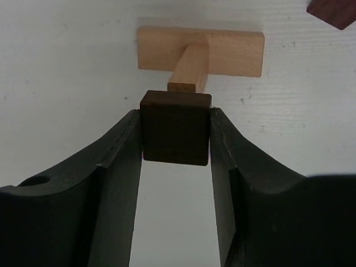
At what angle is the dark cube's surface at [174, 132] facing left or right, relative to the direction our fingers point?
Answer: left by 5°
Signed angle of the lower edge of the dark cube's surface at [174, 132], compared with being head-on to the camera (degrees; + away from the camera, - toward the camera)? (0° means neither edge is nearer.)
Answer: 31
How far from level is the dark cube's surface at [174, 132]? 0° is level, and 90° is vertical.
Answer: 3°
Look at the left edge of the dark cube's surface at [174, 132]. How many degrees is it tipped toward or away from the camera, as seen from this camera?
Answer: away from the camera by 8°
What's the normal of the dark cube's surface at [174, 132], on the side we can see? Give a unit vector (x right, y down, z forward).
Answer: [-0.11, 0.51, -0.85]
